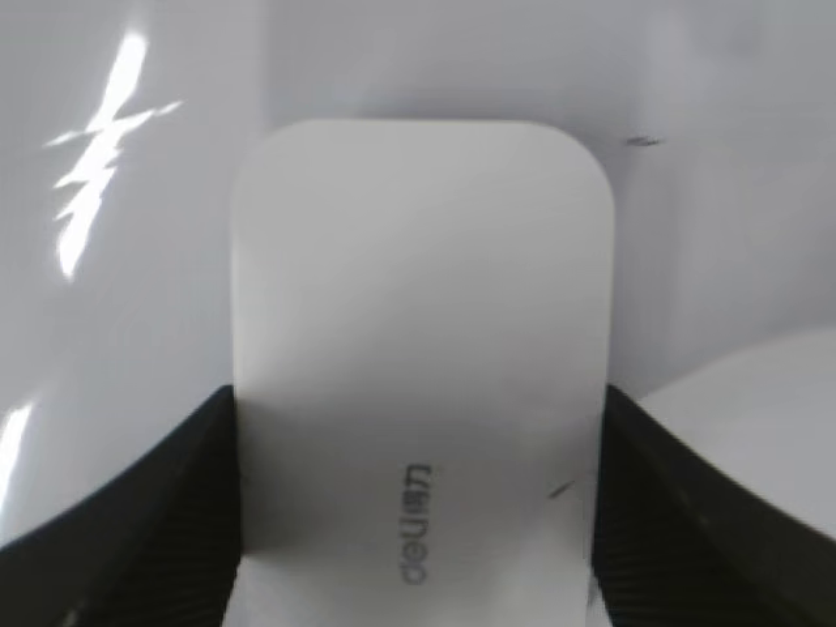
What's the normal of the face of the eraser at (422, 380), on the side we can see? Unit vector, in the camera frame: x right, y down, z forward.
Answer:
x=-0.01, y=0.17, z=-0.98
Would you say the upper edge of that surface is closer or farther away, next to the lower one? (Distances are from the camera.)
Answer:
Closer.
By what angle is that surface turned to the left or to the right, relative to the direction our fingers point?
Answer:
Left by 2°.
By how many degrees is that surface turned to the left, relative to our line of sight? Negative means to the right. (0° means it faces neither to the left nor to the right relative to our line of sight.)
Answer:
0
